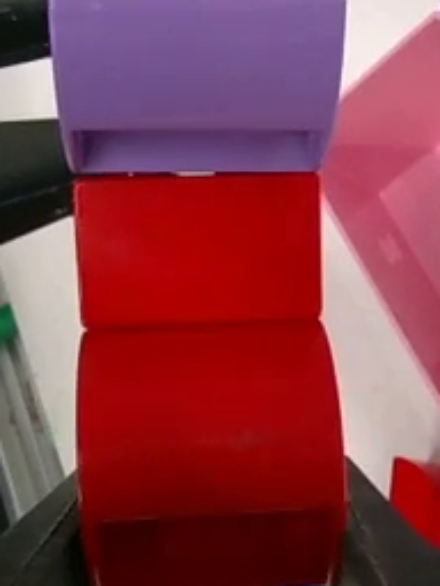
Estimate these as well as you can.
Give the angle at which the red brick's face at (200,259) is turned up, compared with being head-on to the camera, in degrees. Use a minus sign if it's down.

-4

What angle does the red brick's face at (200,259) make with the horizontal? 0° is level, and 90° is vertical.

46°.

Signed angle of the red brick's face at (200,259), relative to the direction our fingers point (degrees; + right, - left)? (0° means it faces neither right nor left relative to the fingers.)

8

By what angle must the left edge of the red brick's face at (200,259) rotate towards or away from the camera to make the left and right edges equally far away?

Turn it away from the camera by 3°.

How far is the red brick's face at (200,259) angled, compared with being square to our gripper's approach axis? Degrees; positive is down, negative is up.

-39

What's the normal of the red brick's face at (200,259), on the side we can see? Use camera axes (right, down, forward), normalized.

(0.06, 0.11, -0.99)

